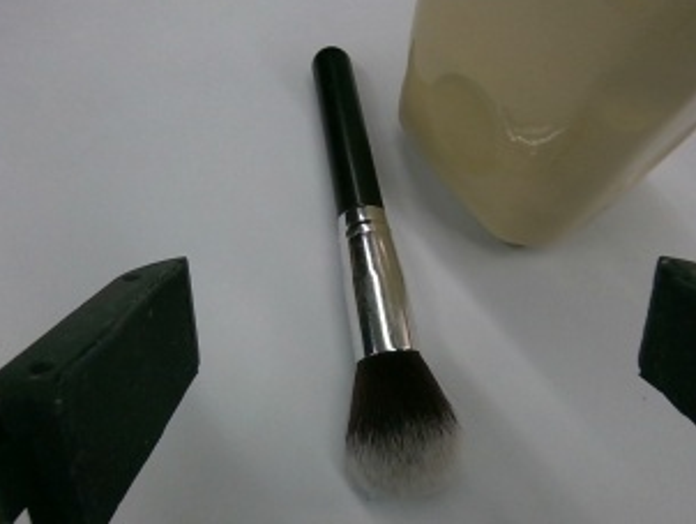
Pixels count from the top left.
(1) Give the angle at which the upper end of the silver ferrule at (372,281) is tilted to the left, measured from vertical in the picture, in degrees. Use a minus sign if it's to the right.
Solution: 11
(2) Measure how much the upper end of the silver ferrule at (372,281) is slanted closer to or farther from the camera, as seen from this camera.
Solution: 25 degrees farther
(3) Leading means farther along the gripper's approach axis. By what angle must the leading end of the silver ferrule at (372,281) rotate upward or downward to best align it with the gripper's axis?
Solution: turn it 44 degrees down
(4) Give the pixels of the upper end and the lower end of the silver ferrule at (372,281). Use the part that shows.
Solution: (359,208) and (386,354)
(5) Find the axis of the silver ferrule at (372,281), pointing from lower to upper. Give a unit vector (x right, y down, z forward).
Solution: x=-0.15, y=-0.88, z=0.45
